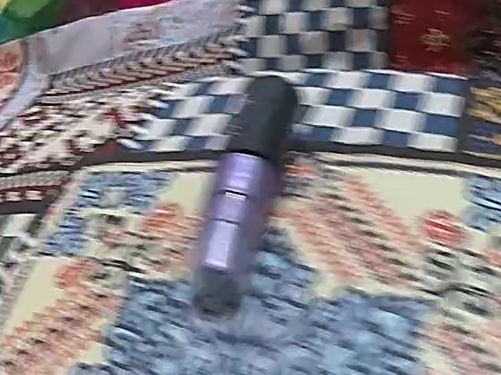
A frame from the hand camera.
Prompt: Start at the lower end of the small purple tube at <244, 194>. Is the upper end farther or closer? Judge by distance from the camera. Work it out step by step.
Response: Ends: upper <283, 77>; lower <213, 313>
Axis, lower to upper (right, down, forward): x=0.22, y=-0.79, z=0.57
Result: farther

